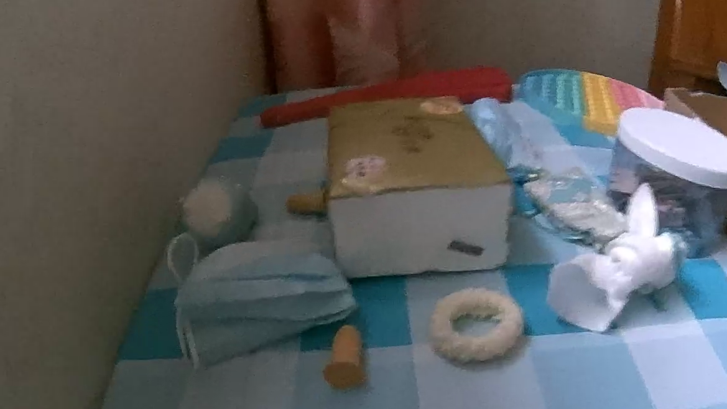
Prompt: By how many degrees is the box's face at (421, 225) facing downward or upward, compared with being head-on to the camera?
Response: 32° downward

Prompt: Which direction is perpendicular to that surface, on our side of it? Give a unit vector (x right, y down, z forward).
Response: (0.06, 0.49, -0.87)

